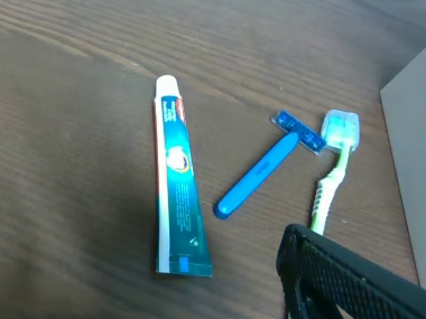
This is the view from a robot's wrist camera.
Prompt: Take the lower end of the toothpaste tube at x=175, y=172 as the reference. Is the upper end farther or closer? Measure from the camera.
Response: farther

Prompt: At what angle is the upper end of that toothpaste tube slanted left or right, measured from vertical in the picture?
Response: 6 degrees left

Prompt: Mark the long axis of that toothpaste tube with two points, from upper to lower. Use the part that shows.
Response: x=165, y=75 and x=186, y=276

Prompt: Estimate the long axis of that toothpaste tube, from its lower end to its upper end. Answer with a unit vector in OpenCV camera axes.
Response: [-0.13, -0.89, 0.44]

